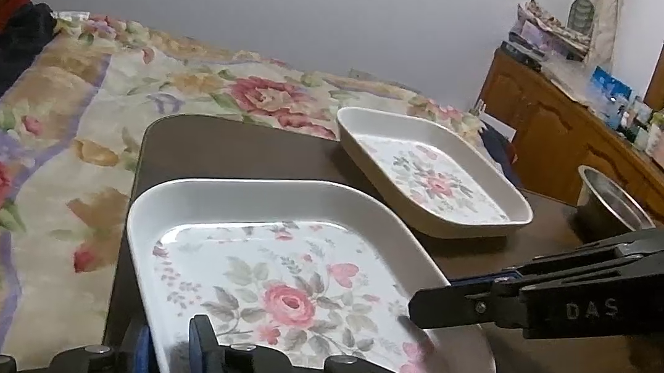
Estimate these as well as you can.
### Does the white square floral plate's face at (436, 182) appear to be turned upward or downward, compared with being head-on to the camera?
up

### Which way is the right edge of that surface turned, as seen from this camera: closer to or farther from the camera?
farther

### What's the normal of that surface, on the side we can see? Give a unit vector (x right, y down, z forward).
[0.33, -0.79, -0.51]

